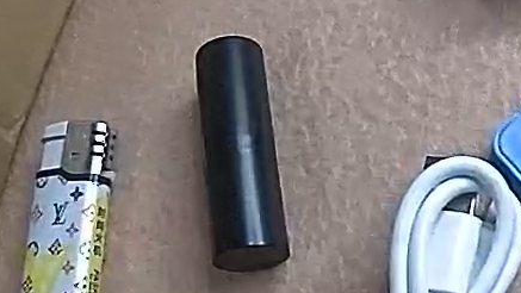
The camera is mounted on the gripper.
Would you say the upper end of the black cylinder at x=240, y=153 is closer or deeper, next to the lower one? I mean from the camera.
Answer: Deeper
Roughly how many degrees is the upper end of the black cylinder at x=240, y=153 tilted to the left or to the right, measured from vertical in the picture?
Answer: 6° left
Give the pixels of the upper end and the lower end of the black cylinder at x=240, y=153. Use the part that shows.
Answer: x=228, y=35 and x=254, y=270
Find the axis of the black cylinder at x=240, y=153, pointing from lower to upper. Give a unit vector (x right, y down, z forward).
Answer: x=-0.11, y=-0.90, z=0.43
